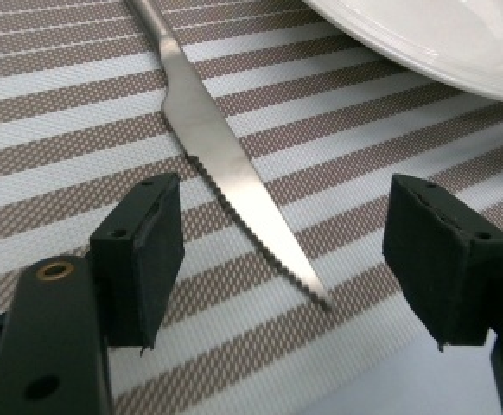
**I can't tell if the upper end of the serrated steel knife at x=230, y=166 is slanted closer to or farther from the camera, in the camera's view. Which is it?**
farther from the camera

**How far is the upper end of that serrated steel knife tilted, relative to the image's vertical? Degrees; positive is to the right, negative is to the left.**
-31

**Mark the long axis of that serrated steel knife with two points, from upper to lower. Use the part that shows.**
x=130, y=0 and x=320, y=313

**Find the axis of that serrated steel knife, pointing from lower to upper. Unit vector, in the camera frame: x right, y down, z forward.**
[-0.48, -0.80, 0.34]

